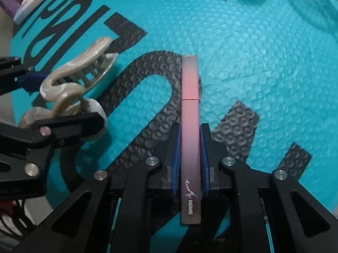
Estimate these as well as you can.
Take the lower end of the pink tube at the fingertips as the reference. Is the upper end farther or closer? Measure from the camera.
Farther.
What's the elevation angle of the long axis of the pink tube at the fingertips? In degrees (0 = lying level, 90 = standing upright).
2°.
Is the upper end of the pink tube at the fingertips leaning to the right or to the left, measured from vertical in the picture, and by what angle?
Left by 2°.
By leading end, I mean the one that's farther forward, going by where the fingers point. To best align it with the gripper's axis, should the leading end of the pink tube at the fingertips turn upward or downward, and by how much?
Turn it down by 49°.
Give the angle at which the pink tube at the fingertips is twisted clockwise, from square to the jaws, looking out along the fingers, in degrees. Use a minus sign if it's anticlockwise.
-2
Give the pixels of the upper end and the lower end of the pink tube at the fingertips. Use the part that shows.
[188, 54] and [193, 225]
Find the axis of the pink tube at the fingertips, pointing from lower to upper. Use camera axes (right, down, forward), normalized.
(0.02, -0.98, 0.20)
